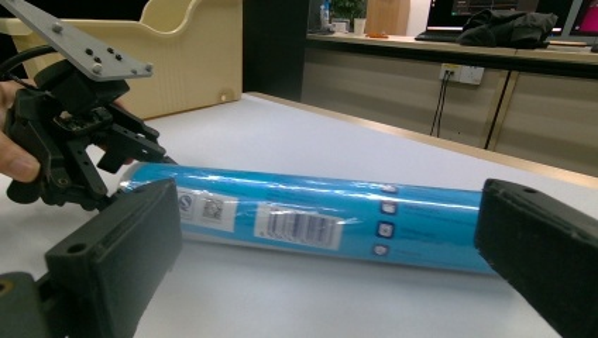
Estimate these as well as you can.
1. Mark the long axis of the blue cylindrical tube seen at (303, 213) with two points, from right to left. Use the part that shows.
(493, 244) and (122, 183)
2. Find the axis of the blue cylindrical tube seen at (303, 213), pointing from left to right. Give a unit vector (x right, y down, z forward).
x=0.98, y=0.14, z=-0.12
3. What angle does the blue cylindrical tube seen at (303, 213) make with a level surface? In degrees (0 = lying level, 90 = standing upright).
3°
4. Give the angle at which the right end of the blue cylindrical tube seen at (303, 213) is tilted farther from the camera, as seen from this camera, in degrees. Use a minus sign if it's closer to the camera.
-7
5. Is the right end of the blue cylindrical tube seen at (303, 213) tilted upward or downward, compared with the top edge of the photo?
downward
